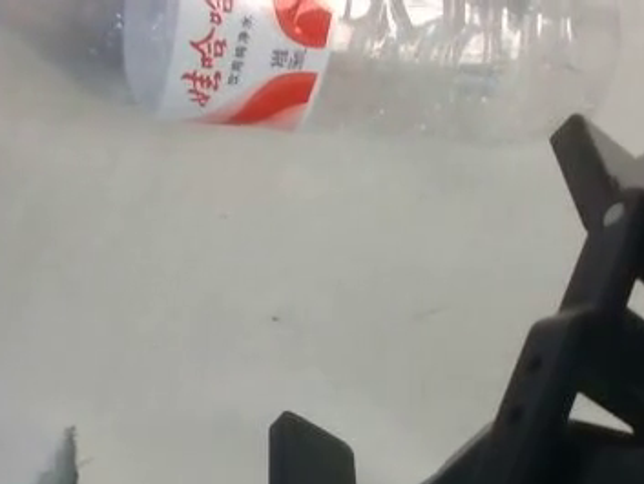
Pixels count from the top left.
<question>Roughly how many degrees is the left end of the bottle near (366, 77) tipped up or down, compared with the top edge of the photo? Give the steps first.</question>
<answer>Ends: left (124, 66); right (613, 85)
Result: Up by 2°.</answer>
